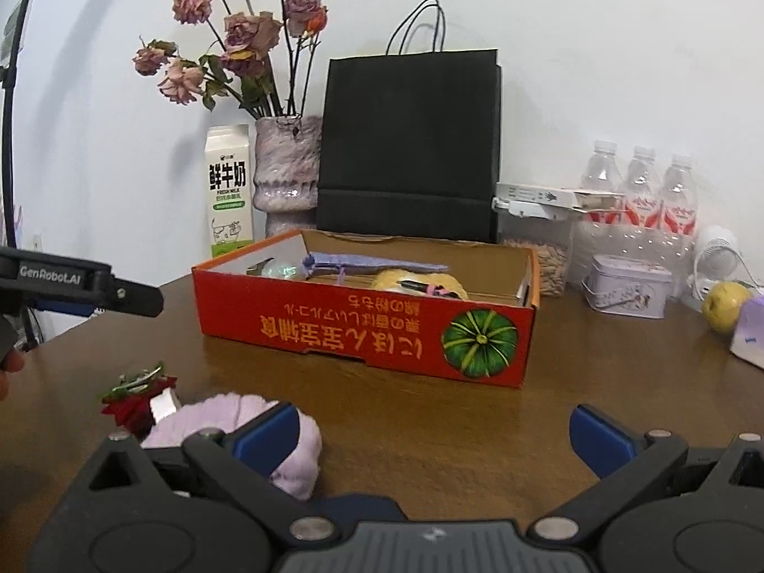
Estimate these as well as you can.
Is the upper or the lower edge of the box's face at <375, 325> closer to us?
The upper edge.
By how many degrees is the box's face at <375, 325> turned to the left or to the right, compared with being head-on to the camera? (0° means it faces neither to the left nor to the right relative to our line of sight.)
22° to the left.
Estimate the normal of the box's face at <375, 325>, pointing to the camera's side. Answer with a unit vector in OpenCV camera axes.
[-0.33, 0.33, -0.88]
